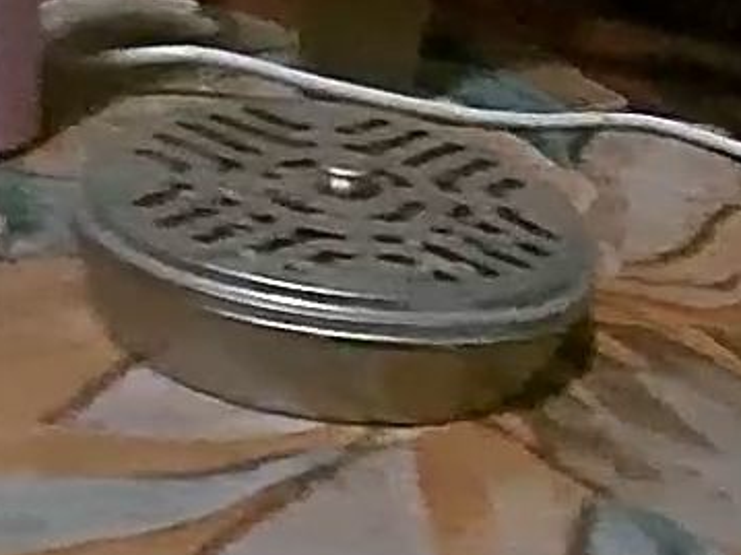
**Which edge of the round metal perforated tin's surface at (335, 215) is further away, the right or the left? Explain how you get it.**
Normal (right, down, forward): (0.17, -0.85, -0.50)
Result: the right edge

